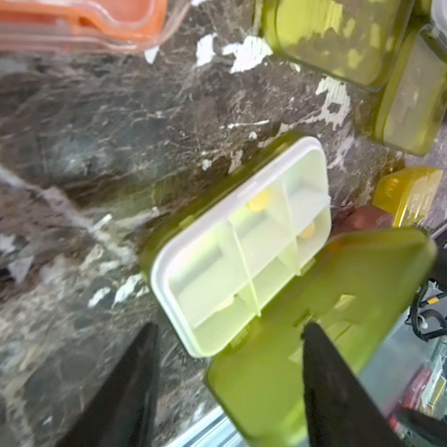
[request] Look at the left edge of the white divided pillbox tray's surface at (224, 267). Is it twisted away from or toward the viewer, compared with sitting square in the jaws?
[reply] toward
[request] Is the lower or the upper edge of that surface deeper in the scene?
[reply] lower
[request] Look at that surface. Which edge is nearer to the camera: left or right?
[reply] left
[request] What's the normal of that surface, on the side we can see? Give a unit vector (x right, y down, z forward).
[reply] x=0.58, y=0.37, z=-0.73
